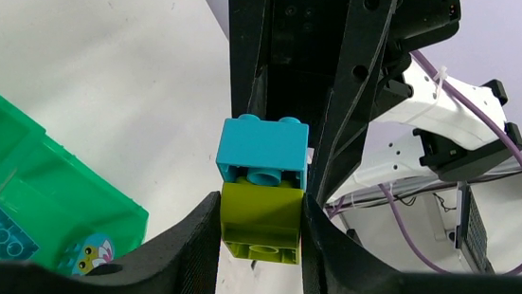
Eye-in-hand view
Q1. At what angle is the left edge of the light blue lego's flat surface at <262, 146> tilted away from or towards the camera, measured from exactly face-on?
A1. away by 5°

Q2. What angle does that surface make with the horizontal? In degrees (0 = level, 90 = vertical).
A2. 62°

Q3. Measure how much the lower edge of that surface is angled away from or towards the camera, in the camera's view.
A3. towards by 27°

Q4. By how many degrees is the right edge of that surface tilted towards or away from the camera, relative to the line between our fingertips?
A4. towards by 3°

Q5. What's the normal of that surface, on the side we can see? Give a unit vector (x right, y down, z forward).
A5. [-0.09, -0.45, -0.89]

